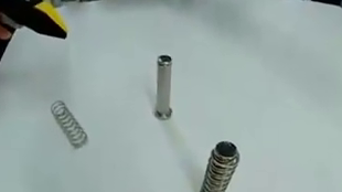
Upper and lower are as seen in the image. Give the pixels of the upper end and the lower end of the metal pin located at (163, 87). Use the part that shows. (165, 55) and (162, 119)
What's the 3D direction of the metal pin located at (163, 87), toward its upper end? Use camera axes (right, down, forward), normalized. x=0.05, y=-0.76, z=-0.65
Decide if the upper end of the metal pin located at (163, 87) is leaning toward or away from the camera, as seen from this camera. toward the camera
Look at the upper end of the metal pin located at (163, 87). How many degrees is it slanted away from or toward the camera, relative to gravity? toward the camera by 2 degrees
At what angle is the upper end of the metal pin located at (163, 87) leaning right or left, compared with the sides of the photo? right by 2 degrees
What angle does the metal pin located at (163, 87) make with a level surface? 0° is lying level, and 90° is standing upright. 88 degrees
